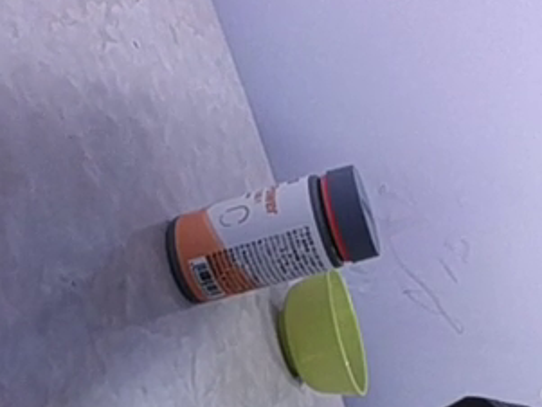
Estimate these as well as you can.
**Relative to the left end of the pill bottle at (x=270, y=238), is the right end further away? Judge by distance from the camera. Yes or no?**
no

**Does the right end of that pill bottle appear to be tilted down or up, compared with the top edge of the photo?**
up

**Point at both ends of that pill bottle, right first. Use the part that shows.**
(x=370, y=212) and (x=170, y=267)

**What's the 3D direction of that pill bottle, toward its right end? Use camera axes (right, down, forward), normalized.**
[0.94, -0.28, -0.21]

